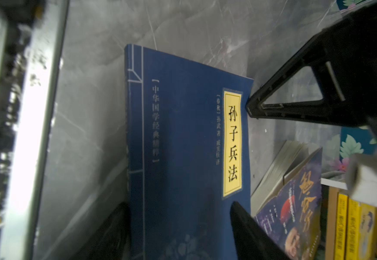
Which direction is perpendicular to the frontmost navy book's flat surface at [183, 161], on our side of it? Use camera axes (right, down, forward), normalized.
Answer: [0.61, 0.03, -0.79]
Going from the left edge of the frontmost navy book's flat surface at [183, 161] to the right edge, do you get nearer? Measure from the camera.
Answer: no
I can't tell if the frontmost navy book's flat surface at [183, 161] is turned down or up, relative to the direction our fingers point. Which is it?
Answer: up
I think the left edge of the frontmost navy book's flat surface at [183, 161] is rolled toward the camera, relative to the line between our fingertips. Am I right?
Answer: yes
